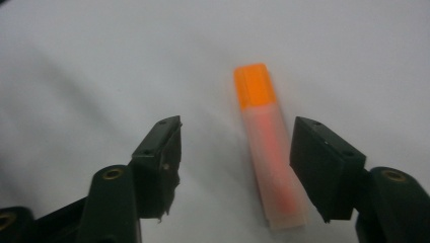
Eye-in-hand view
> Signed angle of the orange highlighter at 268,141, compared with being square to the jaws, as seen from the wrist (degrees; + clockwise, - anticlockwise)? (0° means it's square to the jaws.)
-11
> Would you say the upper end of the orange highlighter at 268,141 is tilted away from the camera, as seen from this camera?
yes
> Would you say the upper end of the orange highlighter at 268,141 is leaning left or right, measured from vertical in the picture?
left
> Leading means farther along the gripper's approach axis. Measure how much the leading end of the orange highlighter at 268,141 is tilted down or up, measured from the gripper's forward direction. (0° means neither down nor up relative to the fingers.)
up by 54 degrees
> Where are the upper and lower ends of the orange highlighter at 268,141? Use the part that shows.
249,64 and 288,227
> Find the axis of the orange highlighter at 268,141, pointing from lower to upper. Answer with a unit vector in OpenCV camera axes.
[-0.15, -0.94, 0.31]
